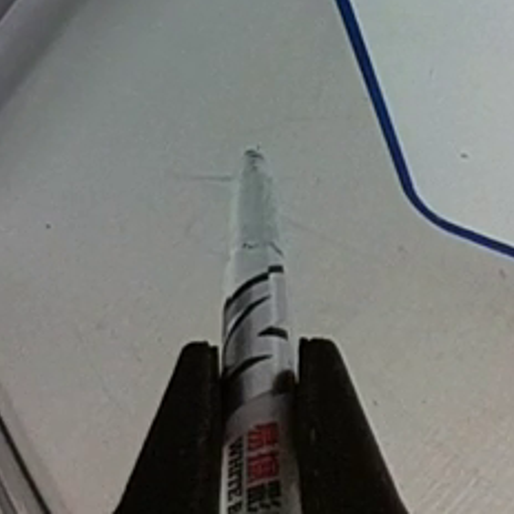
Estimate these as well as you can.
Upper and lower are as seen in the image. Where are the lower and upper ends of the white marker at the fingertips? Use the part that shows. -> [259, 513] and [257, 151]
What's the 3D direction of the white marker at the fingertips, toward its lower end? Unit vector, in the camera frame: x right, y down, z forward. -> x=0.00, y=0.63, z=-0.78
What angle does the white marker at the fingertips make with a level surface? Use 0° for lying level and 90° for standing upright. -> 24 degrees
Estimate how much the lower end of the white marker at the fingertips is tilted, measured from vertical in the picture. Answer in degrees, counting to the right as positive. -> 0
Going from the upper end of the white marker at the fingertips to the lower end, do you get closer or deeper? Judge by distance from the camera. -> closer
